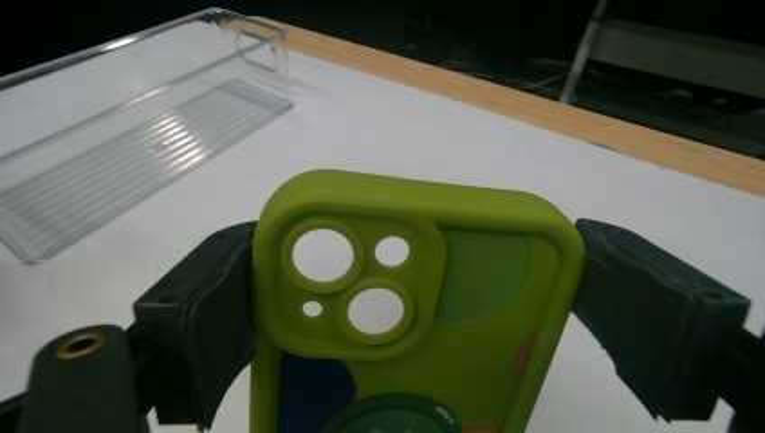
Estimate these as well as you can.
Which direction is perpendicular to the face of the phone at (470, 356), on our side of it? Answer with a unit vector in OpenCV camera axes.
x=0.06, y=0.31, z=-0.95
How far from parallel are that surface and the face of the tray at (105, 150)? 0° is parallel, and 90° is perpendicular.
62°
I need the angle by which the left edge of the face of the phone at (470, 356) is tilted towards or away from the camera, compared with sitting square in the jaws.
towards the camera by 3°
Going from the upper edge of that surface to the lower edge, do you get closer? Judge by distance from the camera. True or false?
false
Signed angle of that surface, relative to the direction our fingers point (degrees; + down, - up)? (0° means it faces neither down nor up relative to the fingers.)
0
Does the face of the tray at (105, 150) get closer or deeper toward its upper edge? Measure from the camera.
deeper
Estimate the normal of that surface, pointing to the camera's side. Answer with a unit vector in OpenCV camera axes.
x=0.03, y=-0.69, z=-0.72
